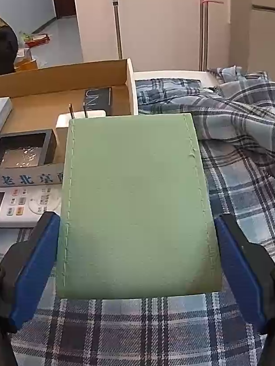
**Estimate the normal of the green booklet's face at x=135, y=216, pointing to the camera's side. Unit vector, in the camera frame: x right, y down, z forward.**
[-0.01, -0.43, -0.90]

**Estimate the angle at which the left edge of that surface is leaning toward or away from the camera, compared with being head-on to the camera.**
1 degree away from the camera

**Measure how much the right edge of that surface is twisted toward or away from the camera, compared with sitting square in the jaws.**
1 degree toward the camera

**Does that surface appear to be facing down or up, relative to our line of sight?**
up

